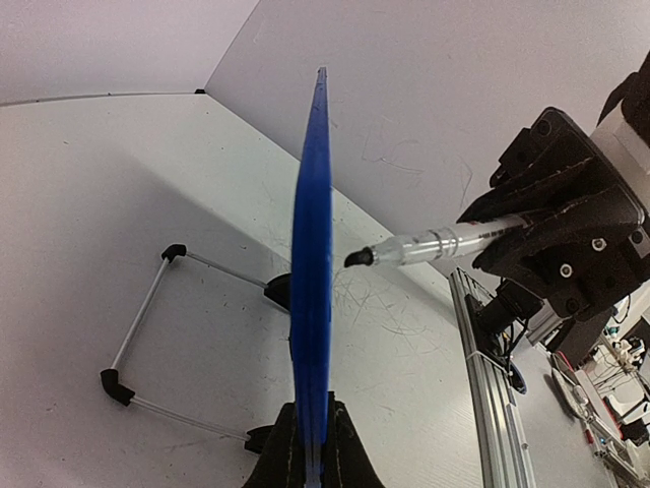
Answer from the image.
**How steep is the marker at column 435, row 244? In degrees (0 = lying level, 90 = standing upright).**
26 deg.

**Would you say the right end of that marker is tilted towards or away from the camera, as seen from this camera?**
Away.

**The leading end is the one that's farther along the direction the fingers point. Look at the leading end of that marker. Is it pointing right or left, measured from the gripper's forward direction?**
Right.

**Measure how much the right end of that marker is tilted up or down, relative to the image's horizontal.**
13 deg up.

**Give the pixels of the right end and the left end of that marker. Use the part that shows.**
column 527, row 223 and column 344, row 264

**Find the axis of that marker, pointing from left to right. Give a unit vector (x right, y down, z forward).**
x=0.89, y=-0.15, z=0.42

